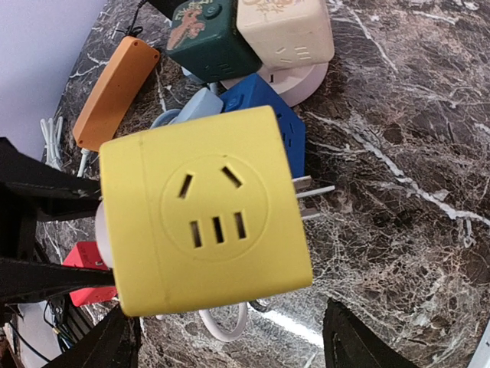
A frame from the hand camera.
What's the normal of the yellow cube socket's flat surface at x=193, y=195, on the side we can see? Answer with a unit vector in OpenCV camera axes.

x=0.01, y=-0.19, z=-0.98

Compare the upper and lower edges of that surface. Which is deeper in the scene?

the upper edge

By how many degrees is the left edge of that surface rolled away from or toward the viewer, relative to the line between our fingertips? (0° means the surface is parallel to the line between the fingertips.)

0°

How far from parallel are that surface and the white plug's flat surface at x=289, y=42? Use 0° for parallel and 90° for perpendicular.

88°

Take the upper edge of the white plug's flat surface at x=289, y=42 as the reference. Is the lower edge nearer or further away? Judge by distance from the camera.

further away

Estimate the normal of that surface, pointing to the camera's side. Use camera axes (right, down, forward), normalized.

x=0.04, y=0.97, z=-0.22

